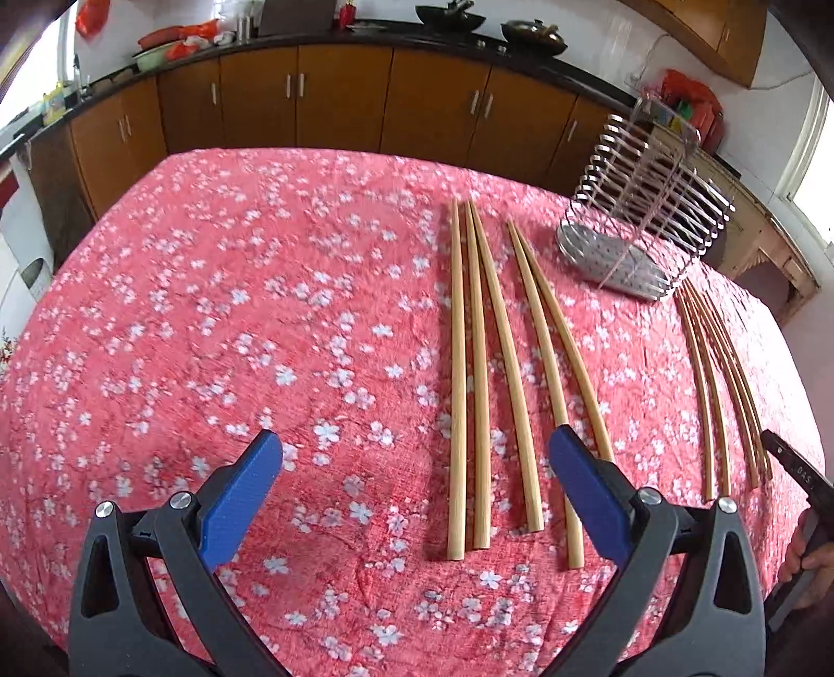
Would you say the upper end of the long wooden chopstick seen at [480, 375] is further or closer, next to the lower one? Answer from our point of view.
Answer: further
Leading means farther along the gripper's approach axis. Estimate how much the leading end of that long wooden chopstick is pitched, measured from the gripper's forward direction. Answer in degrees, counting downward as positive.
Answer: -38
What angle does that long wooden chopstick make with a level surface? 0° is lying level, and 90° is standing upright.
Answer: 0 degrees
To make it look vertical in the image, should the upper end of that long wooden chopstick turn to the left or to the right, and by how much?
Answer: turn it right by 2 degrees
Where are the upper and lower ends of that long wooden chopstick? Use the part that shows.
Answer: [467, 201] and [481, 548]
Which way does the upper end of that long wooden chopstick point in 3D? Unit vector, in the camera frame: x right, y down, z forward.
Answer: [0.07, -0.80, 0.59]
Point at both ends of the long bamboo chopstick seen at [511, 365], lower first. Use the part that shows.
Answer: [535, 531] and [471, 201]
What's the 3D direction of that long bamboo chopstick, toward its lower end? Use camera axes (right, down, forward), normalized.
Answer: [0.02, 0.81, -0.58]
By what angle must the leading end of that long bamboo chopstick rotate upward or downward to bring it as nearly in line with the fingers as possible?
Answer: turn it down by 39 degrees
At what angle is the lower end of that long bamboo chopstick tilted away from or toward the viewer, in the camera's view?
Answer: toward by 39 degrees
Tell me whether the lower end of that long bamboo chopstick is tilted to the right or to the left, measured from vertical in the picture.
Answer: right
